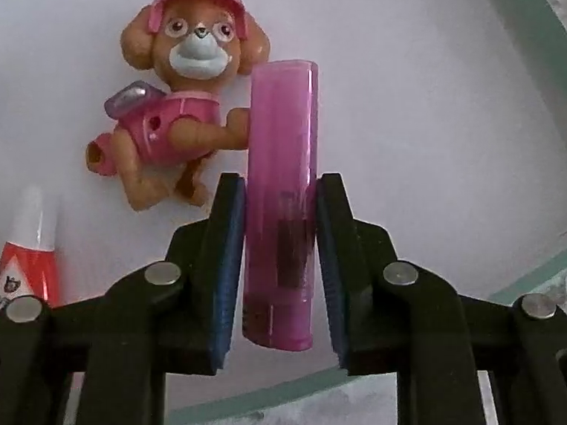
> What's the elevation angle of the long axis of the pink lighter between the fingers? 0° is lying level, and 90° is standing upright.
6°
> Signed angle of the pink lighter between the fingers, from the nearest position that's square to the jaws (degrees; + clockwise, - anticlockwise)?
2
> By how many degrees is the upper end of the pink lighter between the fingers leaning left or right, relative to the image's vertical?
2° right
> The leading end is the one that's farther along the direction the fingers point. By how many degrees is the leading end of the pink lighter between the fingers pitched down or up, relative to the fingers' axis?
61° up
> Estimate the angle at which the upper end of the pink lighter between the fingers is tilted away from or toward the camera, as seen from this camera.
3° toward the camera
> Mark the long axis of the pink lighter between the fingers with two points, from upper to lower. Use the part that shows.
(285,60) and (275,350)
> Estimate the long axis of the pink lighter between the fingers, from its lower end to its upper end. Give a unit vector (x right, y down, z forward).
[0.03, -1.00, -0.07]
